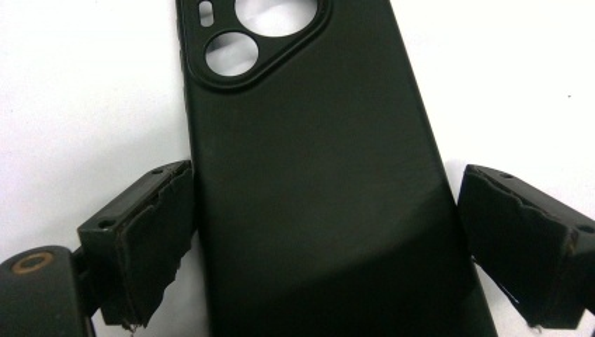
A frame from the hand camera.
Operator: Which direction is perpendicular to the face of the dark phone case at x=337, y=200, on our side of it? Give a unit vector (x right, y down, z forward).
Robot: [0.01, -0.23, -0.97]
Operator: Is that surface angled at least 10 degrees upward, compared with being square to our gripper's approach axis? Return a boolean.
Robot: true
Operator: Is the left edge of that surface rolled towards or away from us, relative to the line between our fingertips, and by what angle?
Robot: towards us by 1 degree
